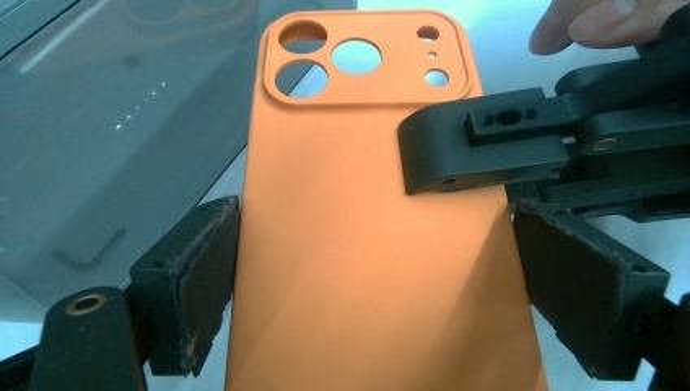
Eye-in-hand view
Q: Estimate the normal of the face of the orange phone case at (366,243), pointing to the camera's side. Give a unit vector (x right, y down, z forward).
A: x=0.01, y=-0.37, z=-0.93
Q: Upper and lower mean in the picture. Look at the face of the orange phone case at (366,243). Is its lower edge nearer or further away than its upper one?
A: nearer
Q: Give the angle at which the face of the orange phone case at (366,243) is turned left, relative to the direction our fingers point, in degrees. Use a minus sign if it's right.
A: -1
